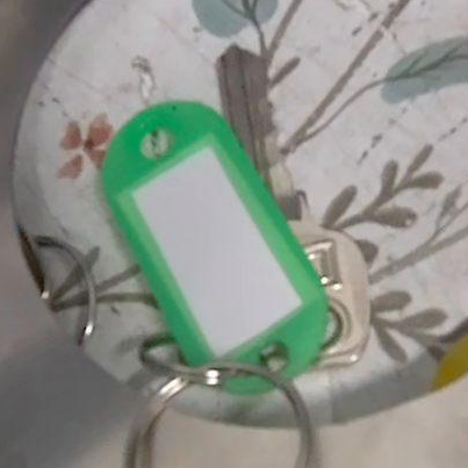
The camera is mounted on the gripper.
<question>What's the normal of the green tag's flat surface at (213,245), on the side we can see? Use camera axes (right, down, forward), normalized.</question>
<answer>[-0.22, -0.42, -0.88]</answer>
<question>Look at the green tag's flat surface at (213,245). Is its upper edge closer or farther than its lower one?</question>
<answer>farther</answer>
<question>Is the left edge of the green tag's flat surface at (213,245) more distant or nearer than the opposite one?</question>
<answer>more distant</answer>
